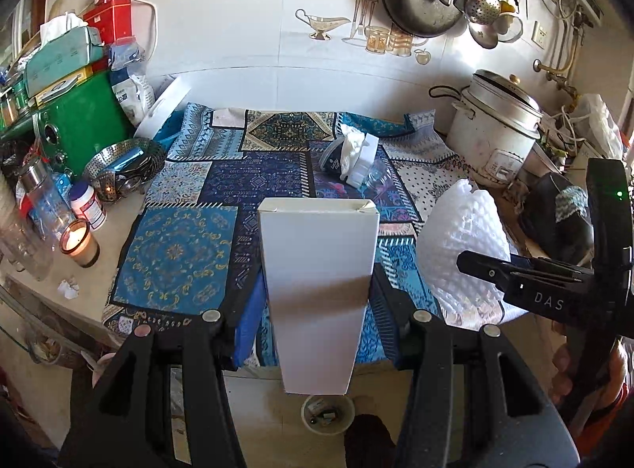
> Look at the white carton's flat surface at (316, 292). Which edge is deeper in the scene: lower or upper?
lower
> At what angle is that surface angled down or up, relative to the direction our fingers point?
4 degrees down
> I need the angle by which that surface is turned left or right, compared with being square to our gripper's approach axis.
1 degree left
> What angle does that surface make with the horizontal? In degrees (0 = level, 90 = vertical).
64 degrees
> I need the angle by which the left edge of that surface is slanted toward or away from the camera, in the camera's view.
1 degree away
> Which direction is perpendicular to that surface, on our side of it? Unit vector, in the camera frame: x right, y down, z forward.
(-0.01, 0.42, -0.91)
